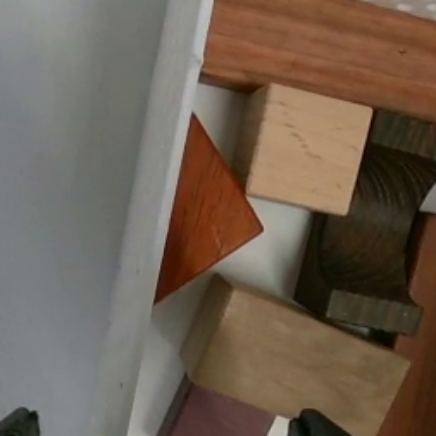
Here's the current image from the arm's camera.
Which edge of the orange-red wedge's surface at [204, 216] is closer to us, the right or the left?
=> the left edge
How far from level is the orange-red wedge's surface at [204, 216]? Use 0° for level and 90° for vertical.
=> 2°
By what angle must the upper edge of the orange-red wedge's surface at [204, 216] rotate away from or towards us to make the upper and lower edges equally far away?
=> turn it 5° away from us
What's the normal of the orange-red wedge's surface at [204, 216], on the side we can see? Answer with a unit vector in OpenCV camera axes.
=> x=0.20, y=0.08, z=-0.98
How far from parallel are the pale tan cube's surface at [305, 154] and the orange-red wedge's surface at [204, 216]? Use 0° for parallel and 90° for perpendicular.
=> 1°
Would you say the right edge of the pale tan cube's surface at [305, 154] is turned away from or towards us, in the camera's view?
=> away from us
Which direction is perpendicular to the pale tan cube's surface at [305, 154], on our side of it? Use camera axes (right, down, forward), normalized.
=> x=0.19, y=0.07, z=-0.98
